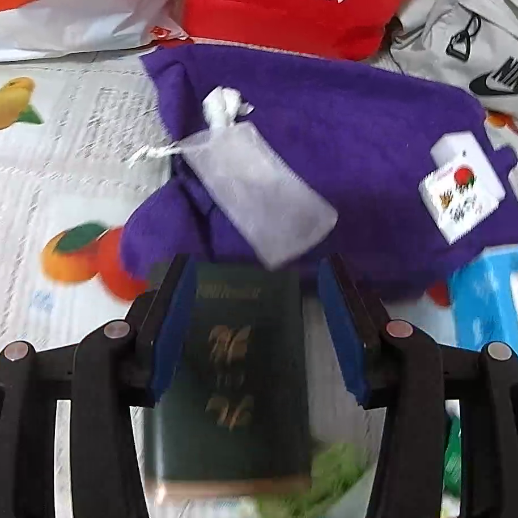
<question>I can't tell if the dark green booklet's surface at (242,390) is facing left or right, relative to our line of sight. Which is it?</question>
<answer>right</answer>
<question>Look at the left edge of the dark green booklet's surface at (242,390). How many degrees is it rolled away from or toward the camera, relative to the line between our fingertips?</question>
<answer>toward by 12 degrees</answer>
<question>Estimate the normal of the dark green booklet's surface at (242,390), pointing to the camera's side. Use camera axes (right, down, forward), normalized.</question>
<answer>x=0.22, y=-0.33, z=-0.92</answer>
